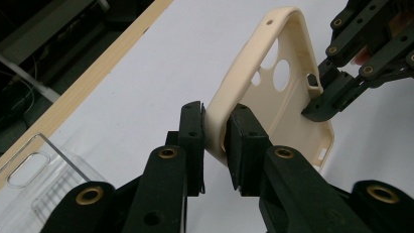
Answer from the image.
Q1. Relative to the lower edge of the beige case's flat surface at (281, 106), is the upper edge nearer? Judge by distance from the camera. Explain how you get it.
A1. Normal (right, down, forward): (0.59, 0.23, -0.77)
Result: yes

